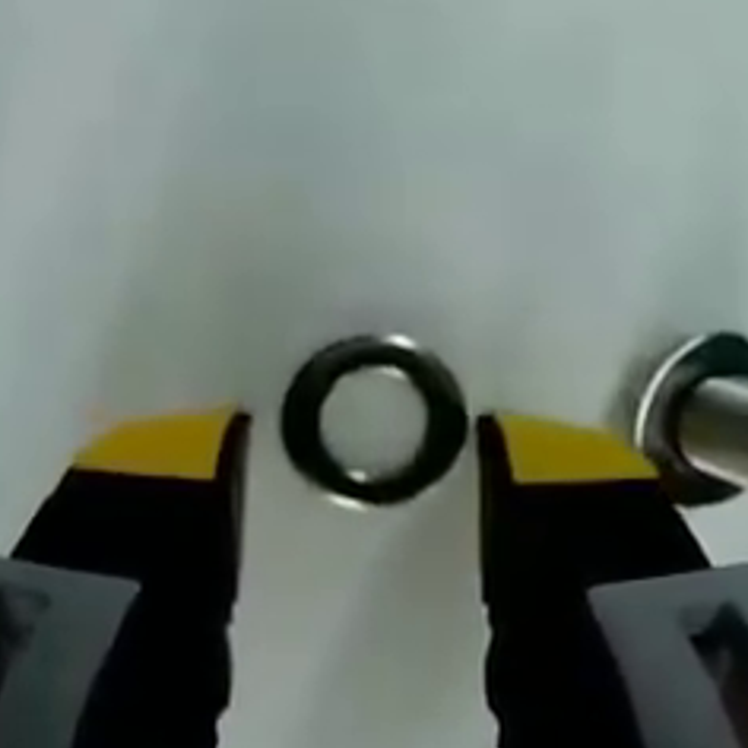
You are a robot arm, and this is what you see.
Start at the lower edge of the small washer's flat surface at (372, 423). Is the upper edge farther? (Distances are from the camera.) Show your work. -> Normal (right, down, forward): x=0.03, y=0.12, z=-0.99
Result: No
